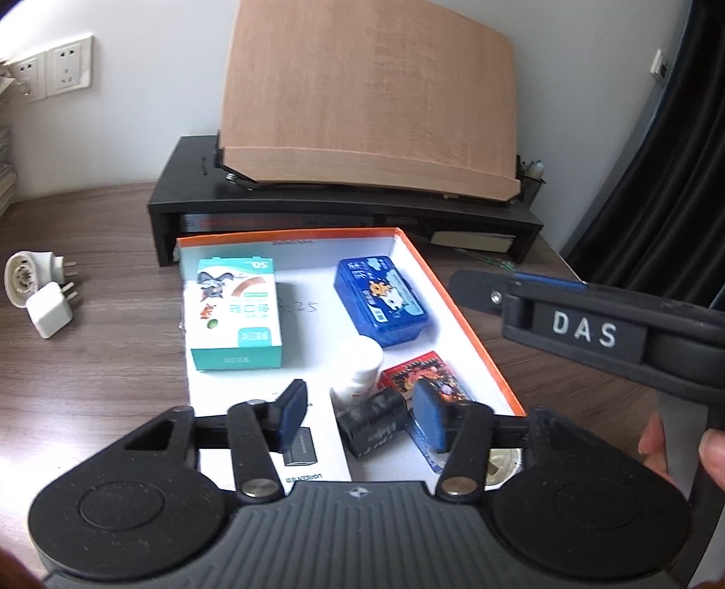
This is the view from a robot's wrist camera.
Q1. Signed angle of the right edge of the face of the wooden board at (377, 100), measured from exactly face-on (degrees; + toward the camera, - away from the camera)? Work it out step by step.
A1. Normal (right, down, forward): x=0.37, y=0.26, z=-0.89
Result: -25

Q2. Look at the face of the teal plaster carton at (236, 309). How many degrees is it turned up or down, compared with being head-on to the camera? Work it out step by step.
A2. Normal (right, down, forward): x=0.23, y=-0.69, z=-0.69
Result: up by 41°

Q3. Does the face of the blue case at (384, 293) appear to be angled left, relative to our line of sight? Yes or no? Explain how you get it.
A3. Normal (right, down, forward): x=0.23, y=-0.68, z=-0.69
Result: no

